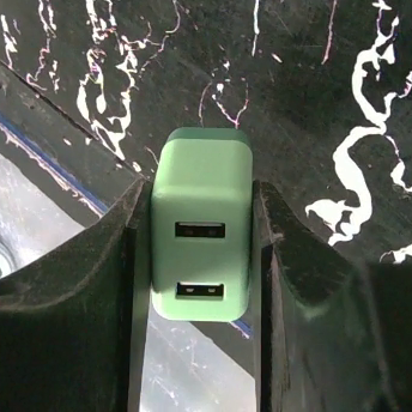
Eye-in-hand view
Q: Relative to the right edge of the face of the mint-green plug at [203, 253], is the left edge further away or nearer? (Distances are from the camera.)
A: further away
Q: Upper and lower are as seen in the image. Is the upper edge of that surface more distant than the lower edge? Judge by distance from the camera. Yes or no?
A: no
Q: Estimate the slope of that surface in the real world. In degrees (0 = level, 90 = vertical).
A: 41 degrees
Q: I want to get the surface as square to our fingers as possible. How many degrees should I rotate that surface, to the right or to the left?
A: turn it 7 degrees to the right
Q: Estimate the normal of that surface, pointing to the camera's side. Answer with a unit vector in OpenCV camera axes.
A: [-0.13, 0.38, -0.92]
